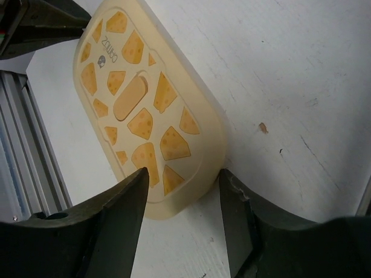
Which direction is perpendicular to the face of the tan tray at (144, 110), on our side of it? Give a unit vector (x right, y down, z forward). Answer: x=-0.57, y=-0.01, z=-0.82
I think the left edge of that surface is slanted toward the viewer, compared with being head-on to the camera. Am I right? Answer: No.
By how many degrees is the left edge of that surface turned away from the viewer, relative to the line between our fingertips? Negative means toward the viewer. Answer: 33
